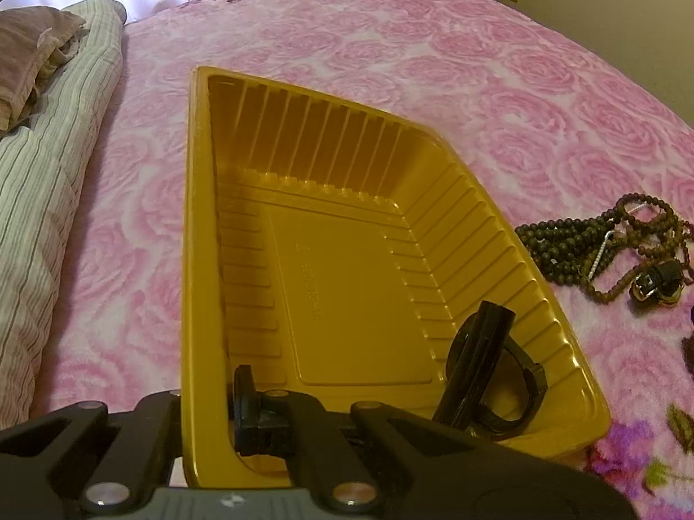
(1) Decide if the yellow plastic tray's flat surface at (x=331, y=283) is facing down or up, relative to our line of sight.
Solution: Up.
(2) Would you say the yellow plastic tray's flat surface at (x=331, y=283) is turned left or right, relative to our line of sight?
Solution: Right.
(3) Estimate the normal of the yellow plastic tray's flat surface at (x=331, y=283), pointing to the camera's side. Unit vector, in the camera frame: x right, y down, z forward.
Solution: (0.41, -0.66, -0.62)
